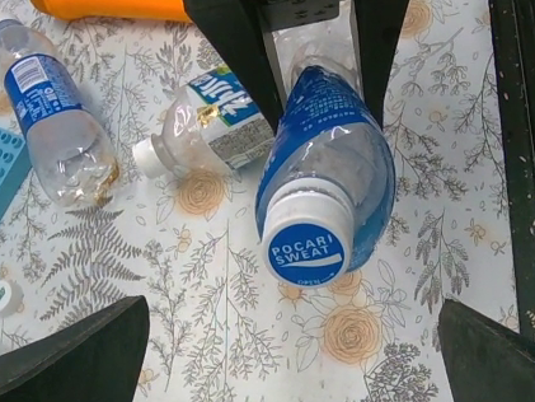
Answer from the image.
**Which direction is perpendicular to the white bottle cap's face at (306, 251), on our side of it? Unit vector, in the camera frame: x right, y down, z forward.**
[-0.14, 0.48, -0.87]

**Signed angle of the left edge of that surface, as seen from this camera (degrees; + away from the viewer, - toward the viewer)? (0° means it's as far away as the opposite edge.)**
5

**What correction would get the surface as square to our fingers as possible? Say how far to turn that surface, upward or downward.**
Turn it 16° down

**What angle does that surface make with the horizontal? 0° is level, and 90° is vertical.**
53°

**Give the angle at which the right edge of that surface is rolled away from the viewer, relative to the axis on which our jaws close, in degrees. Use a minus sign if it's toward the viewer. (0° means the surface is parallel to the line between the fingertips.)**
-5

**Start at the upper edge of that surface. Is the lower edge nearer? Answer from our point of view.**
No

